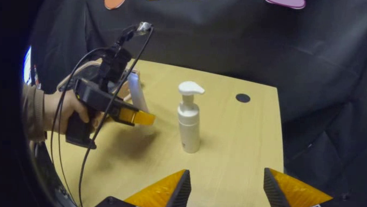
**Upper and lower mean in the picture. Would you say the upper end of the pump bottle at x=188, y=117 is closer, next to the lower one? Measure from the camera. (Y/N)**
Y

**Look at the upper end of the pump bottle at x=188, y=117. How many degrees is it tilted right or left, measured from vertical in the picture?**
Left by 2°

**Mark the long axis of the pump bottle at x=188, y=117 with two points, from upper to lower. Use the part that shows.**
x=188, y=81 and x=190, y=153

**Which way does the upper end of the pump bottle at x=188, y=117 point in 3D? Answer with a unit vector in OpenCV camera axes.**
x=-0.02, y=-0.83, z=-0.56

